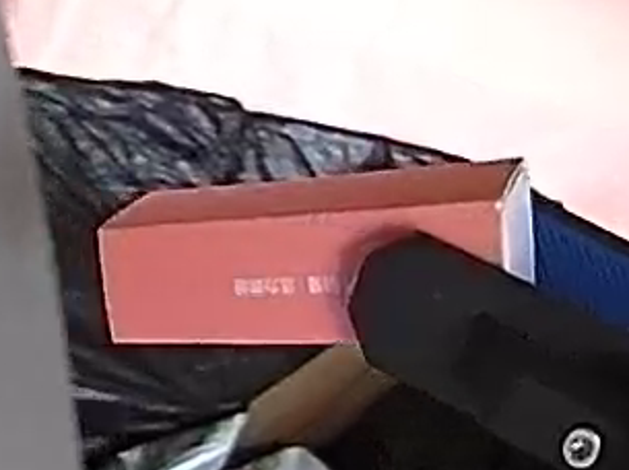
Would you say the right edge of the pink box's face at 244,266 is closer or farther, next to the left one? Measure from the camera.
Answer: closer
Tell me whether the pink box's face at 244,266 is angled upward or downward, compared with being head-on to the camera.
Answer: down
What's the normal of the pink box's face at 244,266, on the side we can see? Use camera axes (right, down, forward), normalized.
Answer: x=-0.32, y=0.26, z=-0.91
